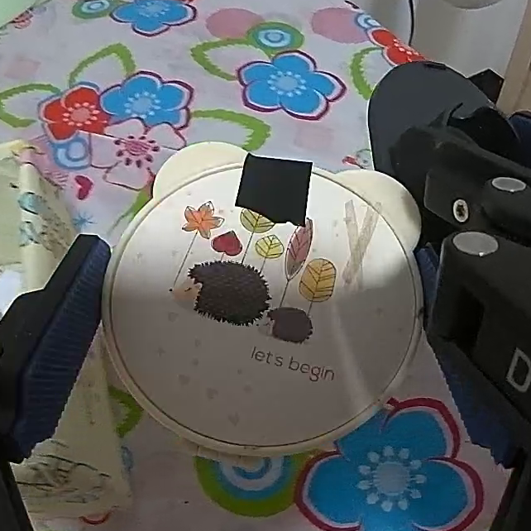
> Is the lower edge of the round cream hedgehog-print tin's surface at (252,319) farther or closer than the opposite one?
closer
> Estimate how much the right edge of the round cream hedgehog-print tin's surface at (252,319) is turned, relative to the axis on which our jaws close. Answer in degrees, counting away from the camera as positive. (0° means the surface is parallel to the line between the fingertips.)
-1
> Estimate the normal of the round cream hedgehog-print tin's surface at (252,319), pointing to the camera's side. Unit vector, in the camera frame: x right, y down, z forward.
[0.01, -0.36, -0.93]
